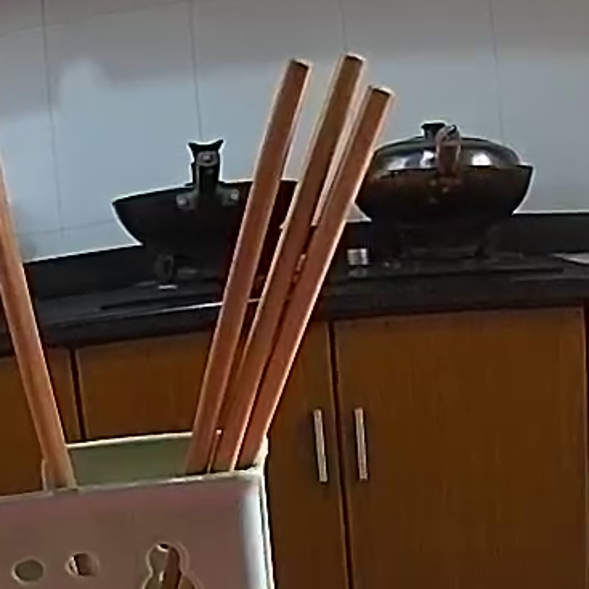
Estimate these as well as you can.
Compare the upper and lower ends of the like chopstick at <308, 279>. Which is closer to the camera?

the upper end

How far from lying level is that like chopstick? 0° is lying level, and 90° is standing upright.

61 deg

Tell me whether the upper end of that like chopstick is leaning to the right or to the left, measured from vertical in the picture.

to the right

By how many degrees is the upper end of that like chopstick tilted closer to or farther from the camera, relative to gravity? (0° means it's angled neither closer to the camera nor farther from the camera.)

19 deg closer to the camera

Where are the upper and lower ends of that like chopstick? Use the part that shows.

<382, 87> and <239, 474>

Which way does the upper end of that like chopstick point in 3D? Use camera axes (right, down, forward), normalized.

x=0.31, y=-0.89, z=-0.34

